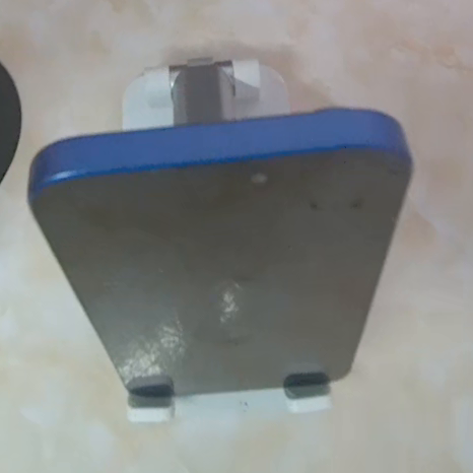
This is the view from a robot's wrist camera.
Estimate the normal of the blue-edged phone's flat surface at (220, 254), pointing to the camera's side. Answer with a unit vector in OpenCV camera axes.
x=0.10, y=0.92, z=-0.37
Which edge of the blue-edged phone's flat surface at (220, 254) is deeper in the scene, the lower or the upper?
the lower edge
